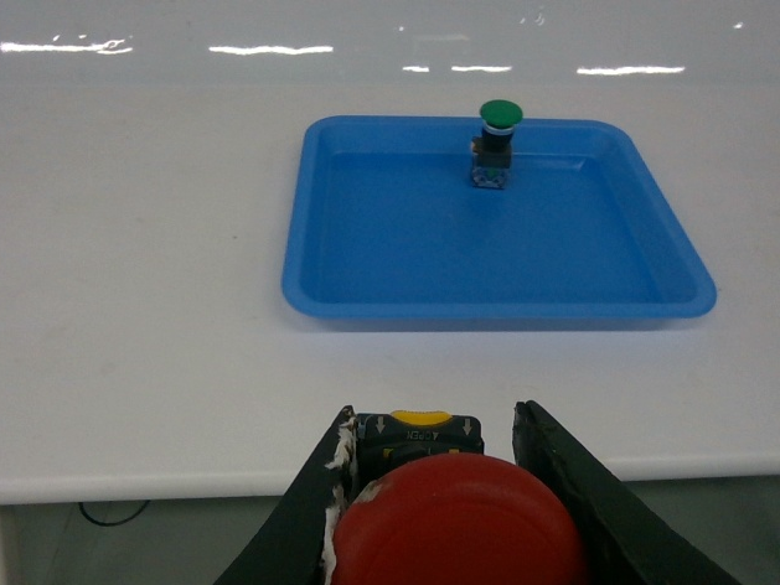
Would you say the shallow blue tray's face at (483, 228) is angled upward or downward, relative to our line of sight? Upward.
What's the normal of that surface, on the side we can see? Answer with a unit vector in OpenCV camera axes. x=0.02, y=-0.65, z=-0.76
